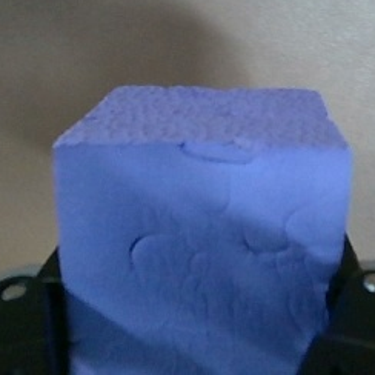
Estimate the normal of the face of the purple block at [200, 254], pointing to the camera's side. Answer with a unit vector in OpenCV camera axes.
[-0.09, 0.42, -0.90]
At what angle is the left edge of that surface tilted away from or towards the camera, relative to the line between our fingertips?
0°.
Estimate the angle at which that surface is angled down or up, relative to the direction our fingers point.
Down by 1°.
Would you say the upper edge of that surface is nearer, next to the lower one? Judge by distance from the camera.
Yes.
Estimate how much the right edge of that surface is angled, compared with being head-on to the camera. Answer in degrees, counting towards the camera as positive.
5
